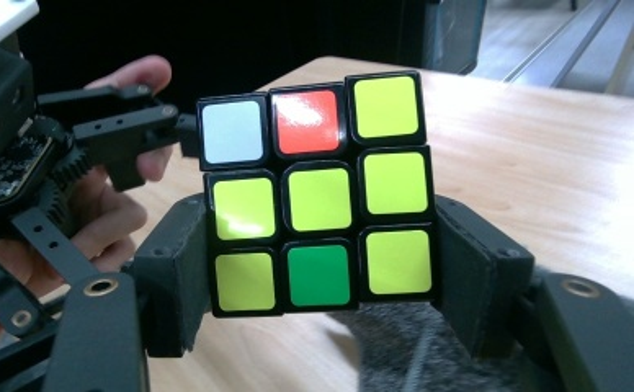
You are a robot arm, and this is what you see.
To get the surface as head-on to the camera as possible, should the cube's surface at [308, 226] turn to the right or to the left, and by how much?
0°
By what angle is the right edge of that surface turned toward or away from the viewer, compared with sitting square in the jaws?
Toward by 4°
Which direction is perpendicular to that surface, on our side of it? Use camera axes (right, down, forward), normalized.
x=0.02, y=-0.03, z=-1.00
